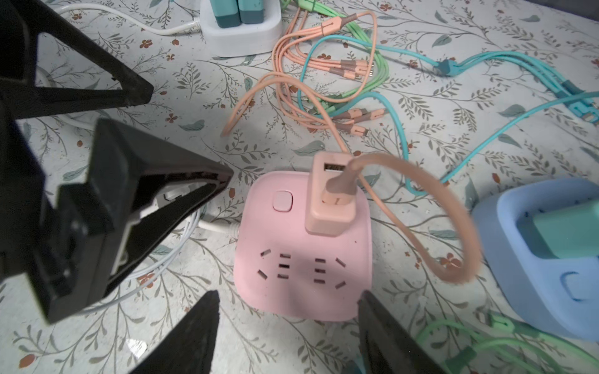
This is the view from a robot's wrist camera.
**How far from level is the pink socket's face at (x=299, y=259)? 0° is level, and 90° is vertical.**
0 deg.

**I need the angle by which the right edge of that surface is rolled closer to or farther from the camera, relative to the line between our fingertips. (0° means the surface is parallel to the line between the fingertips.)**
1 deg closer.

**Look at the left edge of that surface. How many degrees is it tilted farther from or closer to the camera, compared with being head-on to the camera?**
2 deg closer.

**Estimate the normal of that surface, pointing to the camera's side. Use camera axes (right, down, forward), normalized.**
(0.03, -0.37, -0.93)

